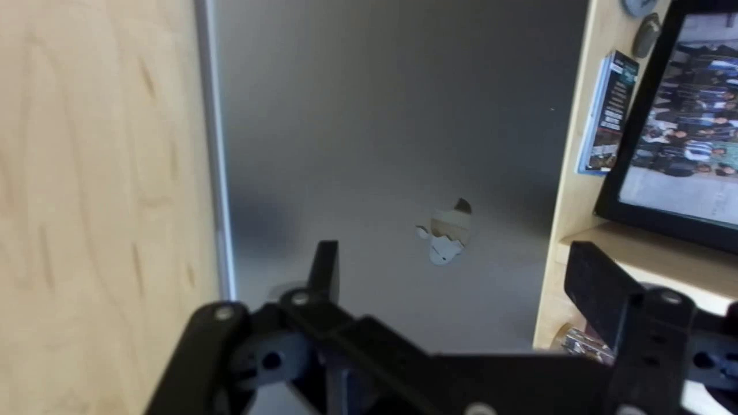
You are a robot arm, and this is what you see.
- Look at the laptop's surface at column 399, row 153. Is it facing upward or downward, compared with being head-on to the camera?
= downward
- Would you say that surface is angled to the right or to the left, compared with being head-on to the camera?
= to the right
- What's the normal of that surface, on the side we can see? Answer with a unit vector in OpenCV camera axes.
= (0.60, 0.25, -0.76)
